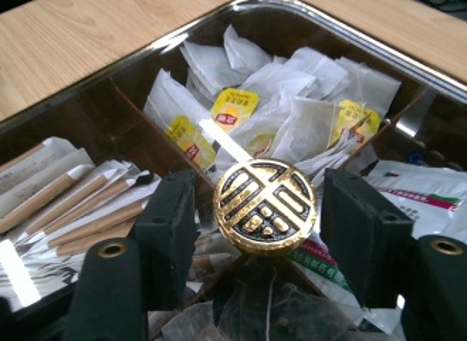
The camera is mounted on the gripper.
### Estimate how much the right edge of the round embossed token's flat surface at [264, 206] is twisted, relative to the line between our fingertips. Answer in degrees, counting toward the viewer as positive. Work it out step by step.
Normal (right, down, forward): (-0.04, -0.56, -0.83)
Line between the fingertips: (1.00, 0.01, 0.01)
Result: 3

